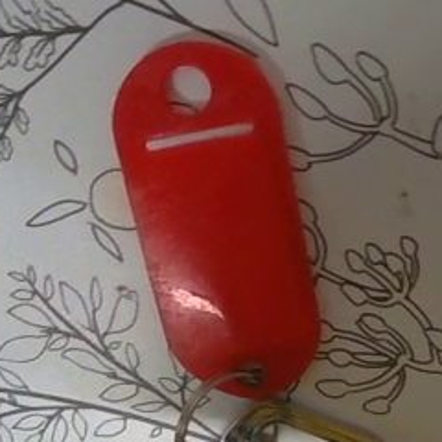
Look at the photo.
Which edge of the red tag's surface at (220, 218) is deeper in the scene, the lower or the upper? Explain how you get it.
Normal (right, down, forward): x=-0.21, y=0.28, z=-0.94
Result: lower
